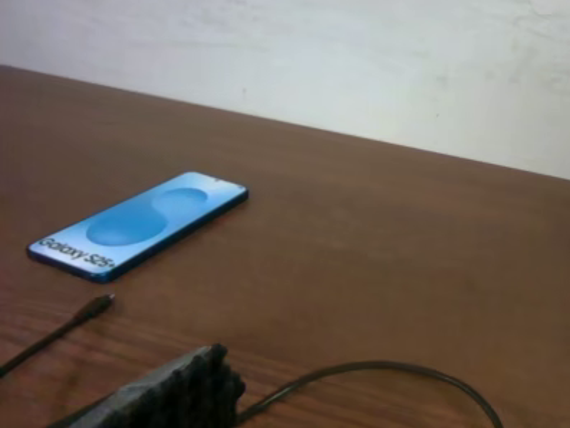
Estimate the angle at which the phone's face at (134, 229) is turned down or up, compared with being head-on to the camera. 59 degrees up
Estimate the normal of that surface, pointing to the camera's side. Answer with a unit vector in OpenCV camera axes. x=-0.04, y=-0.86, z=-0.52
